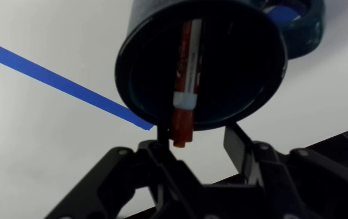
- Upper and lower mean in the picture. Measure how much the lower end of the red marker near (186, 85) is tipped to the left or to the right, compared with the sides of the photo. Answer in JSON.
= {"direction": "left", "degrees": 6}
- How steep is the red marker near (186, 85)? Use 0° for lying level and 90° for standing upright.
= 39°
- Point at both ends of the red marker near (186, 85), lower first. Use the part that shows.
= (179, 147) and (193, 18)
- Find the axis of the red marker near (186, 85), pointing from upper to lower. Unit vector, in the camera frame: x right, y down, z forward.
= [-0.10, 0.98, 0.17]
